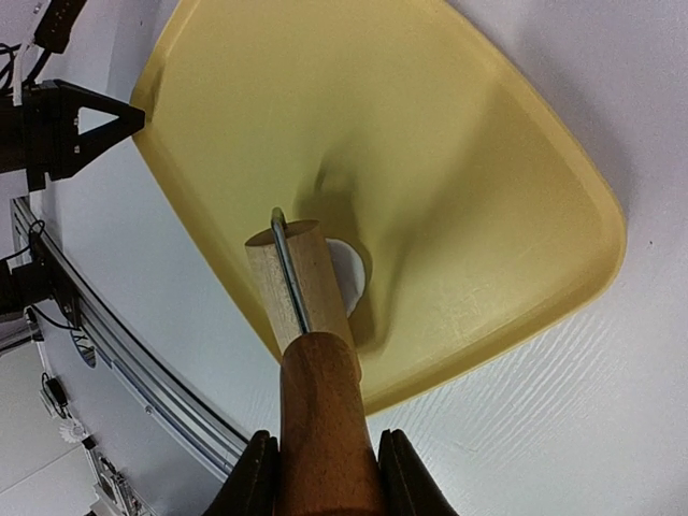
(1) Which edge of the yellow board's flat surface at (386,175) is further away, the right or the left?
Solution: left
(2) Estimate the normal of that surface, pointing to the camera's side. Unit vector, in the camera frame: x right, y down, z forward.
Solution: (-0.47, 0.26, -0.84)
